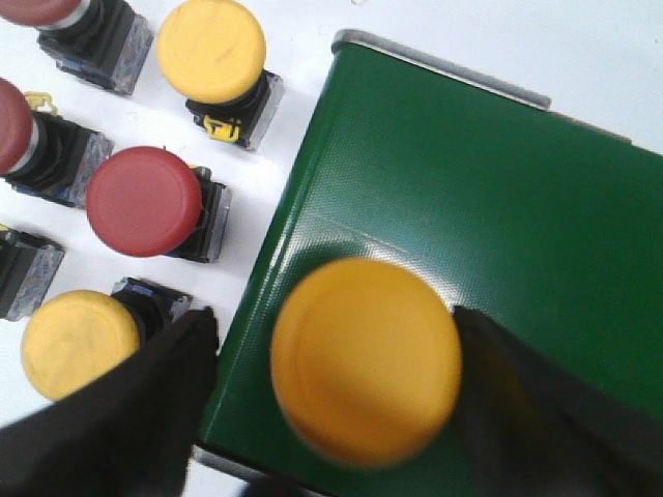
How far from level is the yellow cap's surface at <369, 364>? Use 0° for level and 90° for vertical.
7 degrees

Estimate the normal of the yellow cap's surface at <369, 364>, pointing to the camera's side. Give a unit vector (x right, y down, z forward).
[0.00, -0.16, -0.99]

